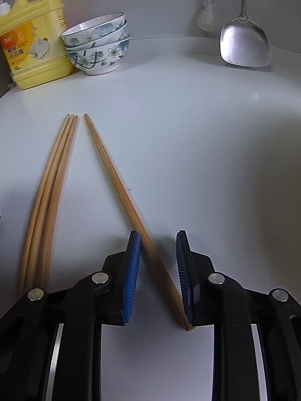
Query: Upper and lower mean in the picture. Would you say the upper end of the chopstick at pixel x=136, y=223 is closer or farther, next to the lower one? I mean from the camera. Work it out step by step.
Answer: Ends: upper x=86, y=113; lower x=192, y=329
Axis, lower to upper (right, down, forward): (-0.42, -0.73, 0.54)
Result: farther
